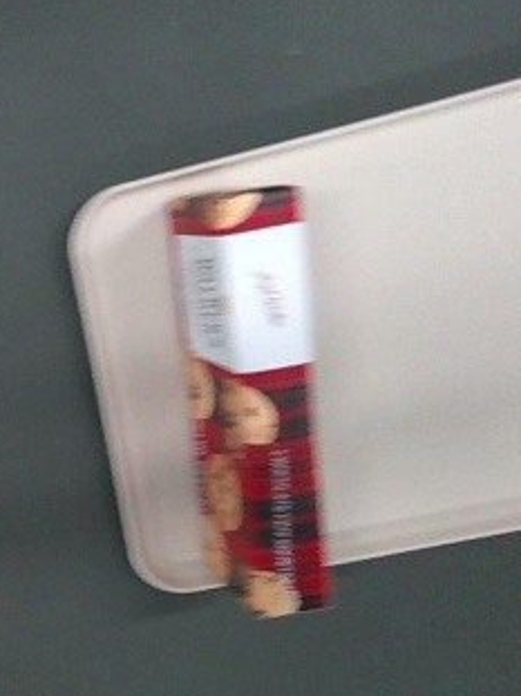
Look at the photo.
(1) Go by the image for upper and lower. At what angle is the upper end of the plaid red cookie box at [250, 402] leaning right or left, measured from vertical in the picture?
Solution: 5° left
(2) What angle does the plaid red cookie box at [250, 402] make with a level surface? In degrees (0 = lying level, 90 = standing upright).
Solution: 3°
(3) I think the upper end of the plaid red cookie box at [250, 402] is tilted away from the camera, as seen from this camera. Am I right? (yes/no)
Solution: no
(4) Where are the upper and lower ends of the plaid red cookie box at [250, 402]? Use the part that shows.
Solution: [232, 188] and [266, 616]
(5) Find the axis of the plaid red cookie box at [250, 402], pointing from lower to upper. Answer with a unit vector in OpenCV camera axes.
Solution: [-0.09, -0.96, -0.26]
